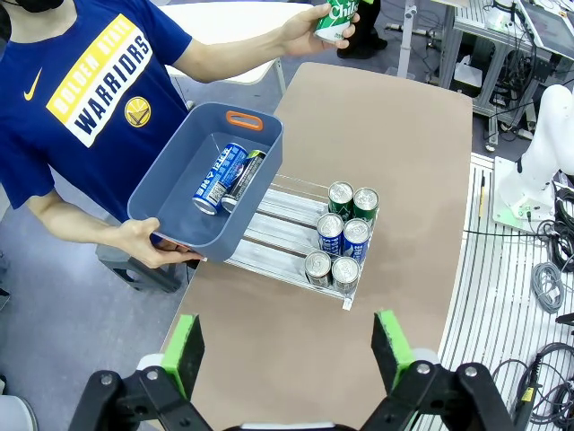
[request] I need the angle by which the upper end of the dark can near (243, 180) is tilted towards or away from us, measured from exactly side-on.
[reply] Away by 20 degrees
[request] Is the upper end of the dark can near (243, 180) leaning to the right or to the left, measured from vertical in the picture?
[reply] Right
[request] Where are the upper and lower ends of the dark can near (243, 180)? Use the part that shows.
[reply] (261, 150) and (226, 210)
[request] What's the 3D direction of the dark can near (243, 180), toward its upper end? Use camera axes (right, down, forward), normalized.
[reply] (0.43, -0.85, 0.31)
